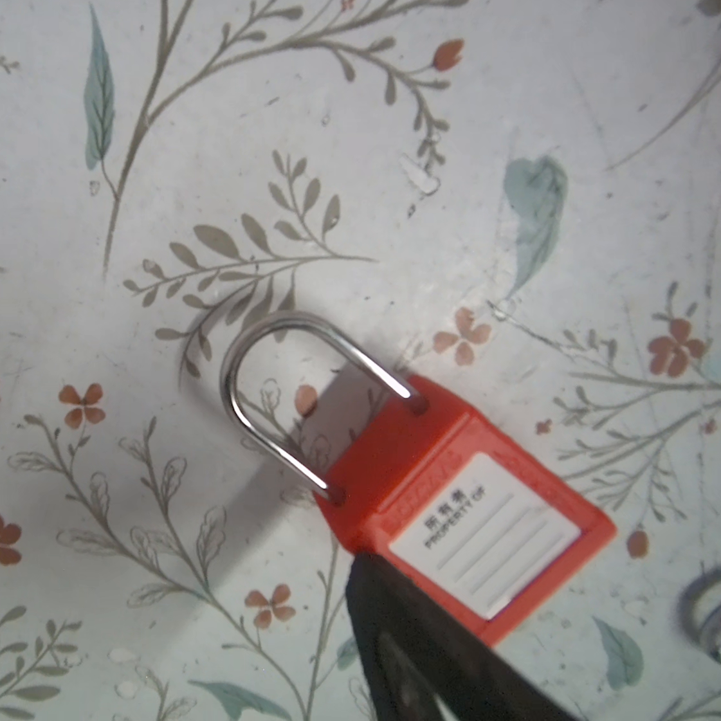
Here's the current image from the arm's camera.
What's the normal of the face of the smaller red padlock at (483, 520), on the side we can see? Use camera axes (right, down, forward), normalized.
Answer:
(0.40, 0.31, -0.86)
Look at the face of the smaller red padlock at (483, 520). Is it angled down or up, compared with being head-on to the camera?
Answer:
Down.
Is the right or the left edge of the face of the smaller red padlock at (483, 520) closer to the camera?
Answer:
Left.
